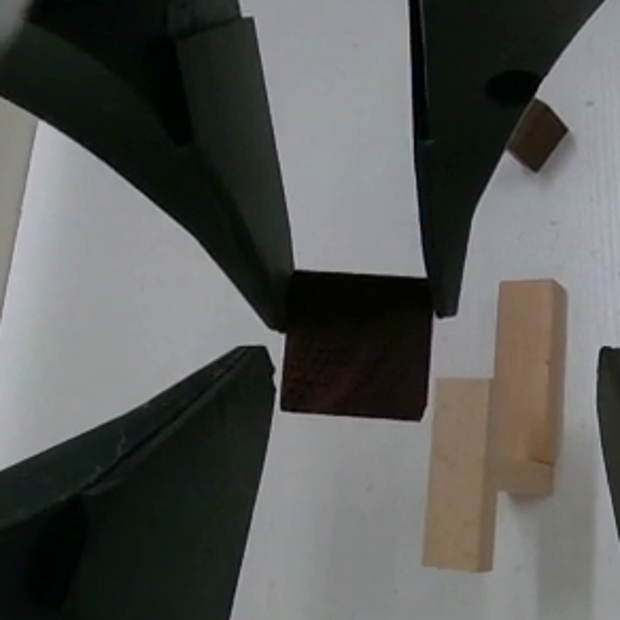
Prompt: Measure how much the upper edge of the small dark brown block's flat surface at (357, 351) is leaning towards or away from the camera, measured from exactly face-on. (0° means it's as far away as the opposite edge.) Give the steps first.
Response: Normal (right, down, forward): x=-0.20, y=-0.15, z=-0.97
Result: 6° away from the camera

